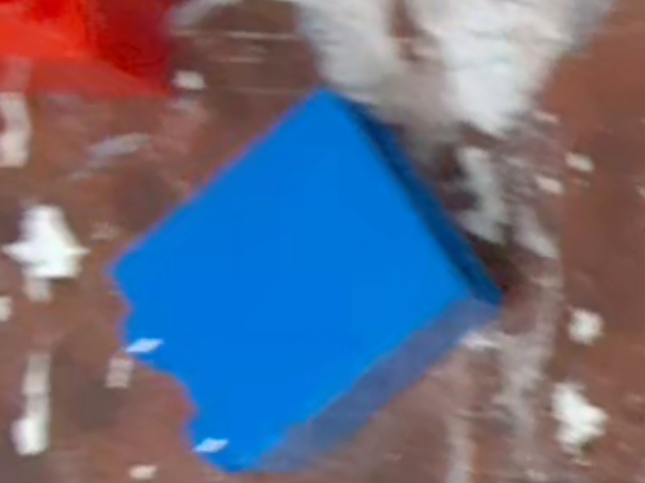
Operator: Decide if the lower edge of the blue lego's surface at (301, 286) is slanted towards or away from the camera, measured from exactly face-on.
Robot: towards
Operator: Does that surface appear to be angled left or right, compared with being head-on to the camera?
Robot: left
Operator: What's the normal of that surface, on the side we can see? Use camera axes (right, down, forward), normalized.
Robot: (-0.45, -0.16, -0.88)
